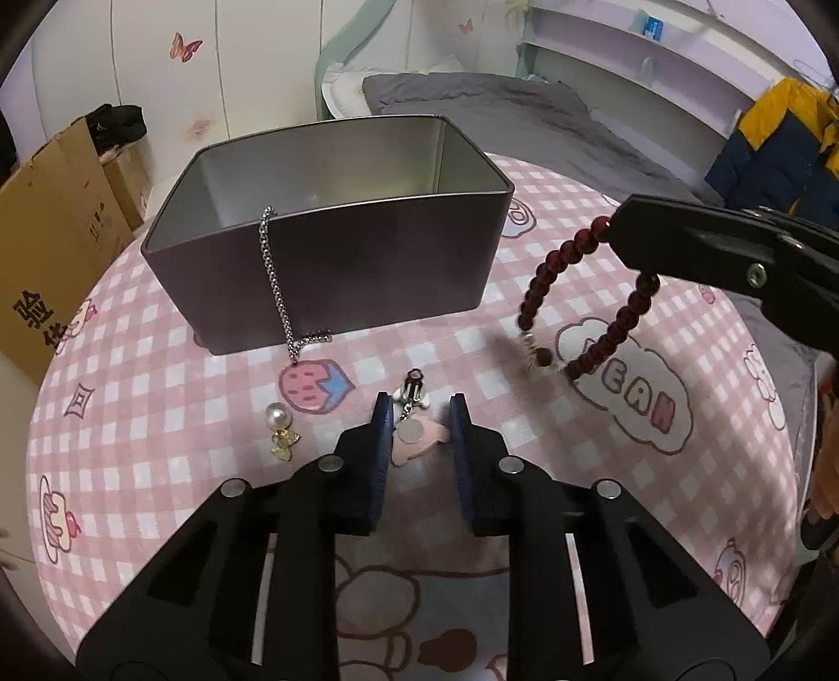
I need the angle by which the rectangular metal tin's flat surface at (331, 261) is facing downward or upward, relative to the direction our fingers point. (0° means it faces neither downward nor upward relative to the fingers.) Down by 39°.
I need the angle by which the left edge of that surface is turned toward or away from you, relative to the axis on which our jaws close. Toward by 15°.
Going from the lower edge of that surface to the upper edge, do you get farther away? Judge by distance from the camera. No.
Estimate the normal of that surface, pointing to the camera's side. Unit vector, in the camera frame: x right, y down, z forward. x=0.26, y=0.81, z=-0.52
